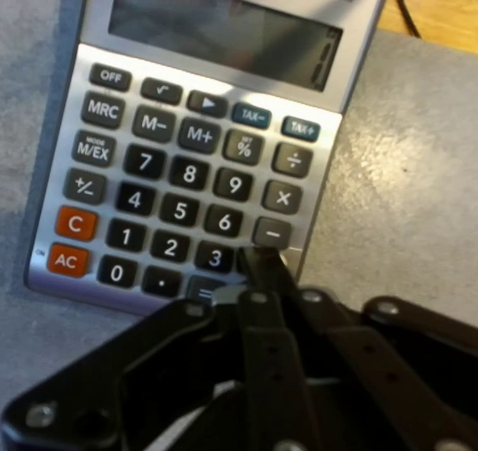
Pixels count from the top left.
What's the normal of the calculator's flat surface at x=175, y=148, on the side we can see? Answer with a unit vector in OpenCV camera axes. (0.19, 0.08, -0.98)
